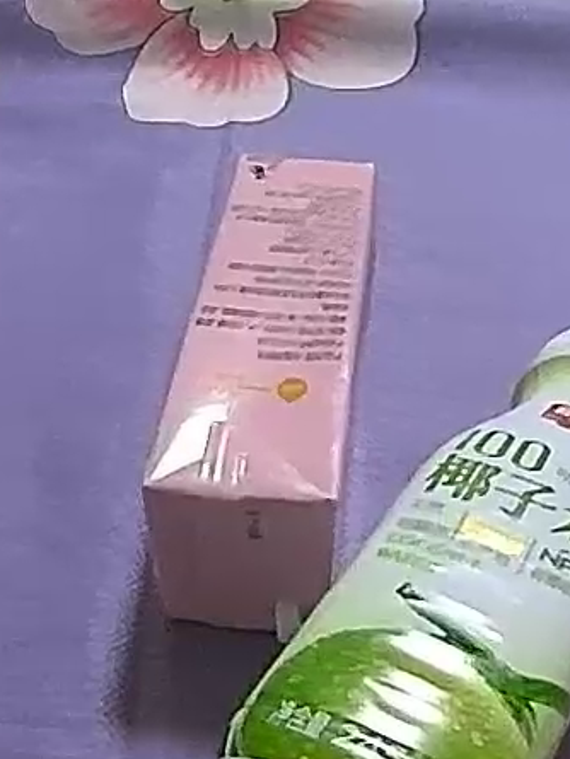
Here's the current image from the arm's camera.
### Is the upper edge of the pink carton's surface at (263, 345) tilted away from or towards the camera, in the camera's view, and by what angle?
46 degrees away.

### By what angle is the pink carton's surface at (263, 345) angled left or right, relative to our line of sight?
2 degrees left.

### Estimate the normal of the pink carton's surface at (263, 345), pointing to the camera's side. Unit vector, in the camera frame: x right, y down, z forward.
[-0.01, -0.70, -0.71]

